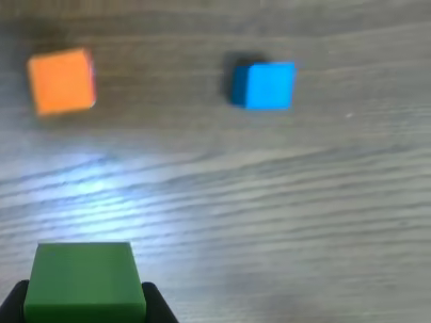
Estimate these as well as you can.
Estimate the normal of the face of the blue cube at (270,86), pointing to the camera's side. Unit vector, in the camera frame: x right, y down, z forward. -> [0.26, 0.21, -0.94]
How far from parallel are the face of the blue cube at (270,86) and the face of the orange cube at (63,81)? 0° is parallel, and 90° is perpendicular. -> 6 deg.
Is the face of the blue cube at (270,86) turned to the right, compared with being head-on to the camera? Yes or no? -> Yes.
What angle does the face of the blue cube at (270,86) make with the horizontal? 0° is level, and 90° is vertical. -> 2 deg.
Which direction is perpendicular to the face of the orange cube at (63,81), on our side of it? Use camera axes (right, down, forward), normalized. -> [0.31, 0.29, -0.91]
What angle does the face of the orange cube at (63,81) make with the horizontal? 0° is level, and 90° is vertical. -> 5 deg.
